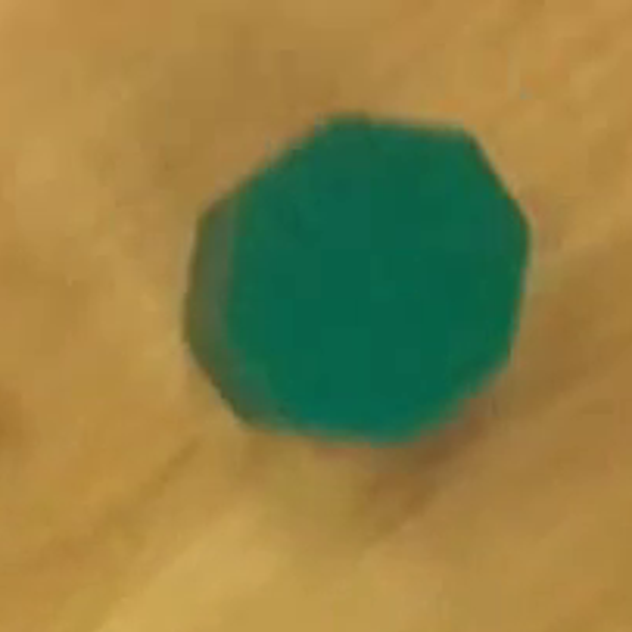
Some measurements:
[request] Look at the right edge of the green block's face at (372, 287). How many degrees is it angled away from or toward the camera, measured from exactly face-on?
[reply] Away by 10 deg.
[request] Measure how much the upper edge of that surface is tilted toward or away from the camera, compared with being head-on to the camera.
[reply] Toward by 1 deg.
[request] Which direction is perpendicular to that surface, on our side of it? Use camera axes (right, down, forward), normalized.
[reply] [0.15, 0.02, -0.99]
